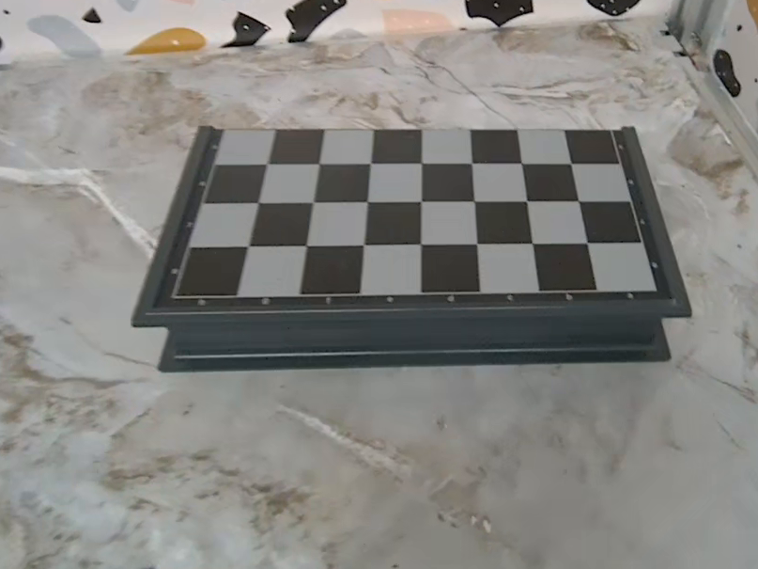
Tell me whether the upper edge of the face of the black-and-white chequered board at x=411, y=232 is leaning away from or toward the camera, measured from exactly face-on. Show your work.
Normal (right, down, forward): x=-0.08, y=-0.61, z=-0.79
Result: Away from the camera.
